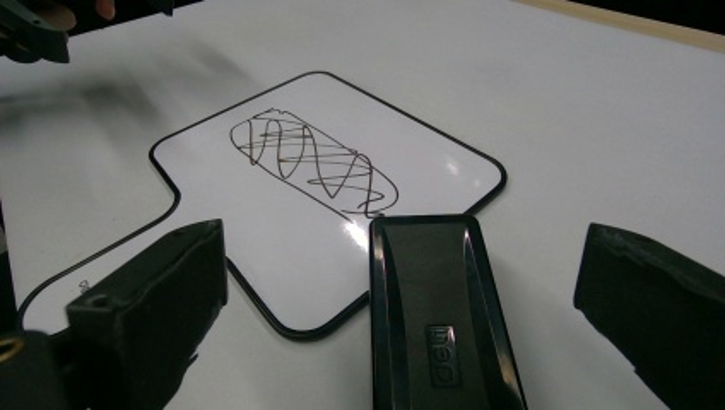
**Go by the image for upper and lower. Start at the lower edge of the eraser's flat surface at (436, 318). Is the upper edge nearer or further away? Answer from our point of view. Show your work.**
Normal (right, down, forward): x=-0.06, y=-0.66, z=-0.75
Result: Further away.

